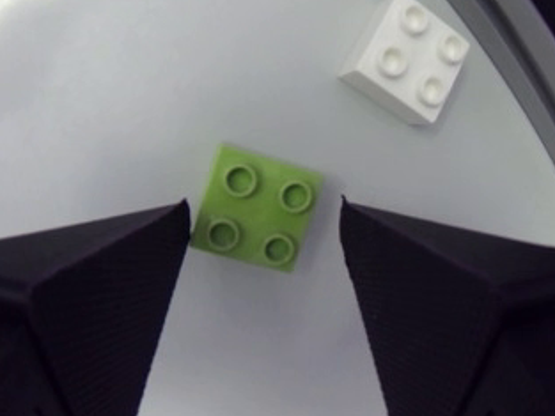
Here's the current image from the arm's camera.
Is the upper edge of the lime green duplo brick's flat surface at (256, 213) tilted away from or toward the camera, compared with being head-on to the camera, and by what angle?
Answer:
toward the camera by 15 degrees
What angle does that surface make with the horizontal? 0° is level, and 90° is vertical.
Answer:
3 degrees
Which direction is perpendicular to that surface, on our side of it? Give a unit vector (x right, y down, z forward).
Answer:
(0.12, 0.25, -0.96)
